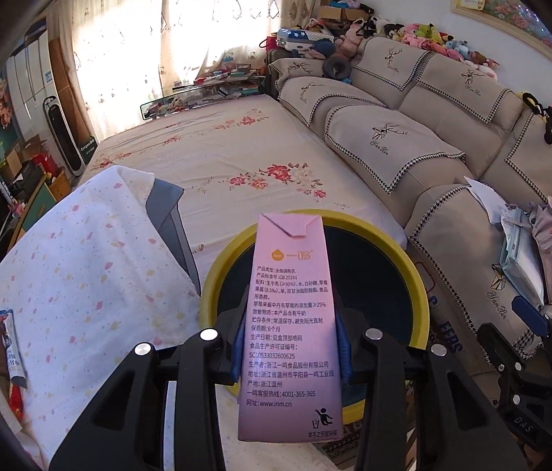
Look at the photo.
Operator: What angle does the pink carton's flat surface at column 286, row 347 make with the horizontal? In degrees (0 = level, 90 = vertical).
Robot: 3 deg
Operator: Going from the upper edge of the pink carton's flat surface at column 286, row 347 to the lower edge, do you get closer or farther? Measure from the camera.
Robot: closer
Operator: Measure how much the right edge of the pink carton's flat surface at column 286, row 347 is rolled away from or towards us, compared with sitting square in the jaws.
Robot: towards by 1 deg
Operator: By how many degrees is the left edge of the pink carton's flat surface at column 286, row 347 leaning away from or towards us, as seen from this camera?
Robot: away by 1 deg
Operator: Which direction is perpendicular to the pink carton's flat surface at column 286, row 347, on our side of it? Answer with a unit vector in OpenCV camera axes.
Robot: (-0.05, -0.63, -0.78)
